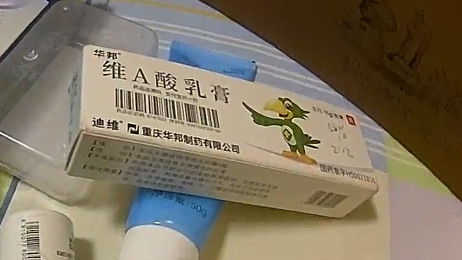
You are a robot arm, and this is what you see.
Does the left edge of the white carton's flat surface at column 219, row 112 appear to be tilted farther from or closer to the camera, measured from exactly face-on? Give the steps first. Normal (right, down, forward): x=0.48, y=-0.54, z=-0.70
Result: Closer to the camera
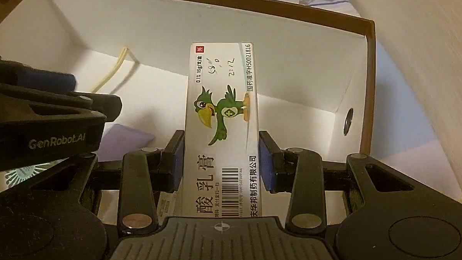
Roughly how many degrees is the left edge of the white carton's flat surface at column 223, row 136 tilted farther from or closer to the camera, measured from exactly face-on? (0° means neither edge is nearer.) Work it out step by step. Normal (right, down, forward): x=0.01, y=-0.32, z=-0.95
Result: Farther from the camera by 1°
